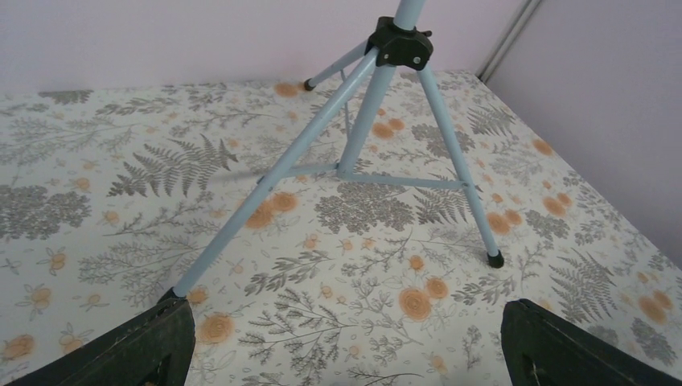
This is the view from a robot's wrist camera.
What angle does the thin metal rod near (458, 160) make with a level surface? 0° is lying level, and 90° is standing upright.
45°.
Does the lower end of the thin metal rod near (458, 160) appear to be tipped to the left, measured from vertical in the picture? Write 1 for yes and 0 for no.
0
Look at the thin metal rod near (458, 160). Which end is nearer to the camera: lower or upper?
Upper.
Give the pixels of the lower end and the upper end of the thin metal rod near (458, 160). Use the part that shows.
(494, 256) and (422, 66)
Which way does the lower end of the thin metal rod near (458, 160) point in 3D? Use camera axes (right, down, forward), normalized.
(0.46, 0.72, 0.52)
